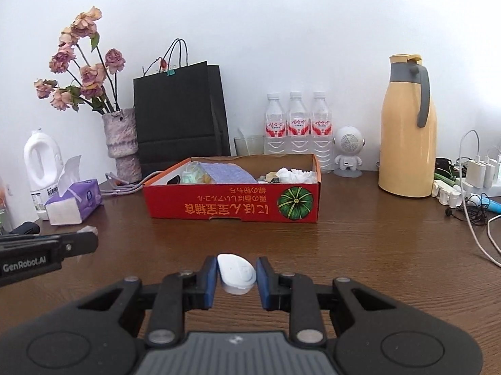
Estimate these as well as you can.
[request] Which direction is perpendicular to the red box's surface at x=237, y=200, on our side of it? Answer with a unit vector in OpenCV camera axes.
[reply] [-0.20, 0.38, -0.90]
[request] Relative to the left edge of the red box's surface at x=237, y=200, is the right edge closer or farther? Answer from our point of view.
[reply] Closer
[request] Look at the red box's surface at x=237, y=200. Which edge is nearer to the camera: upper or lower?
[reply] Upper
